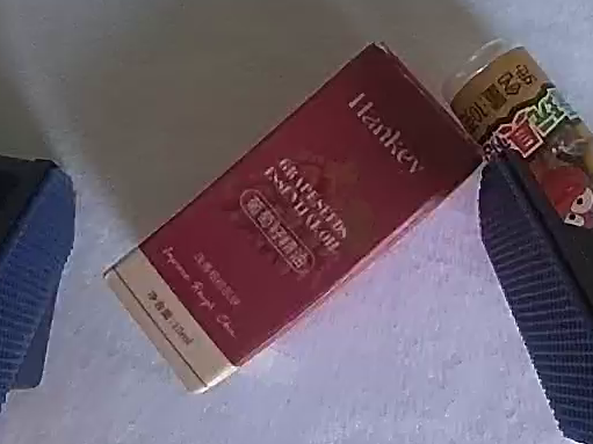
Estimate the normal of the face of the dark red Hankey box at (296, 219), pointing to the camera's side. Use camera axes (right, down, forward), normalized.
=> [-0.18, 0.01, -0.98]
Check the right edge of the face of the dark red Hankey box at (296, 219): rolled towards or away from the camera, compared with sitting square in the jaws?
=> Towards.
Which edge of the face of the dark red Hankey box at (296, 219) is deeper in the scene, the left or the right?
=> Left.
